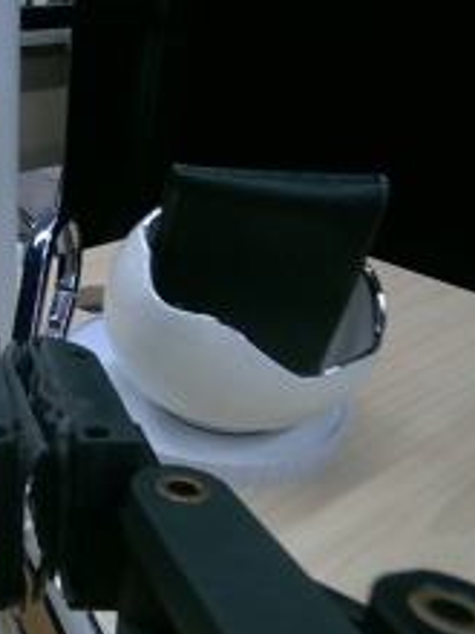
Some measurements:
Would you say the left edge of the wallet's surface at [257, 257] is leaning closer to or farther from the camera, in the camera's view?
closer
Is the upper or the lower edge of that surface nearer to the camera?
upper
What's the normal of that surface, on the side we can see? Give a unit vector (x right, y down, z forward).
(0.18, 0.39, -0.90)
